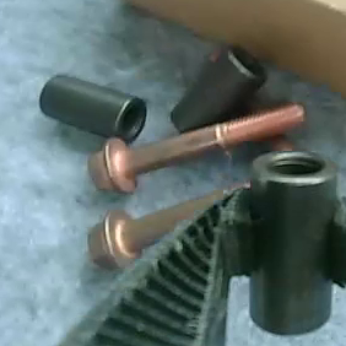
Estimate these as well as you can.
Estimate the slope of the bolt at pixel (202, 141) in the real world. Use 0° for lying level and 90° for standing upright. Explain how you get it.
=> Ends: right (304, 111); left (90, 174)
Axis, left to right (right, down, forward): (0.92, -0.26, -0.28)
Up: (-0.26, -0.45, -0.85)
Result: 7°
